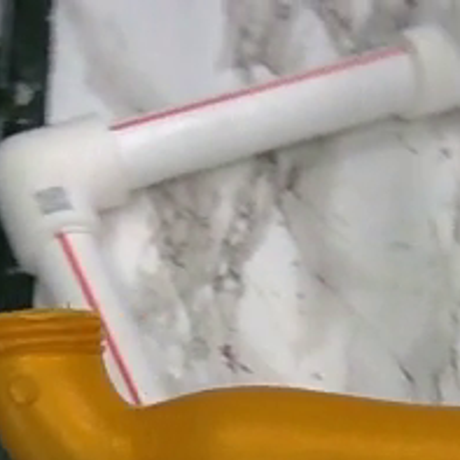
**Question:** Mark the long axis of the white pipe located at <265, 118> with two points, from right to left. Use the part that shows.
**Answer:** <415, 78> and <119, 158>

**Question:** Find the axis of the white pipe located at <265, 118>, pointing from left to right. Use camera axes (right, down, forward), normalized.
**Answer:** [0.92, -0.26, 0.30]

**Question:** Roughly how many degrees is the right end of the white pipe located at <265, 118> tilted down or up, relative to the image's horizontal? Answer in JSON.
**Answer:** {"direction": "up", "degrees": 15}

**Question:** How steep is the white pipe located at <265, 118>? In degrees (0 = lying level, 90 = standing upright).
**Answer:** 1°.

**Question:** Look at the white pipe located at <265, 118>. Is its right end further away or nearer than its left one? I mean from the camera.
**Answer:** Further away.

